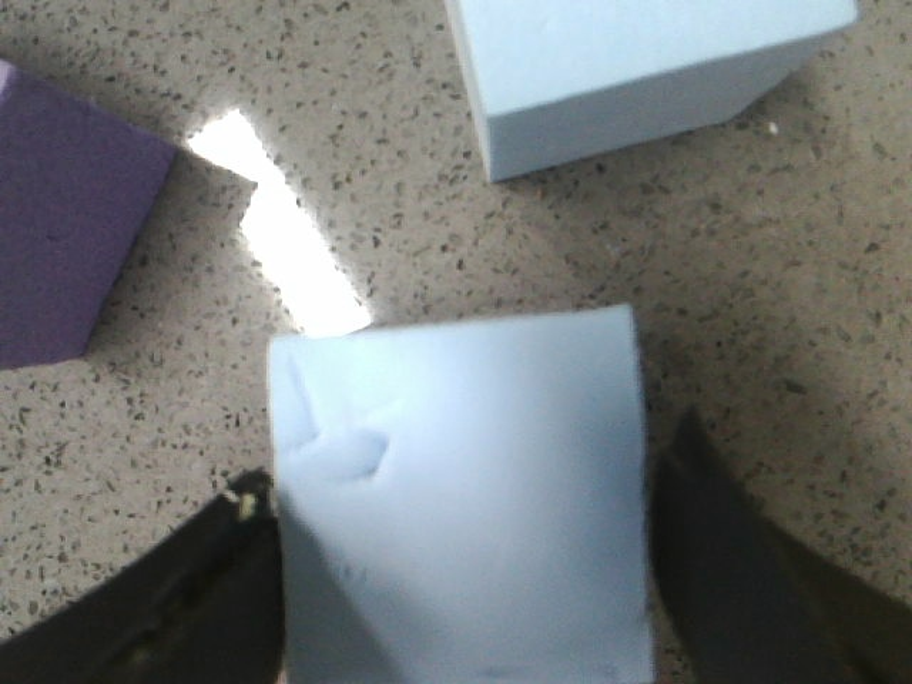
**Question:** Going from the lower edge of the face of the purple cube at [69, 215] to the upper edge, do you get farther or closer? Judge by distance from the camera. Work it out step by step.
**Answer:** Normal (right, down, forward): [0.89, 0.46, -0.03]
Result: Closer

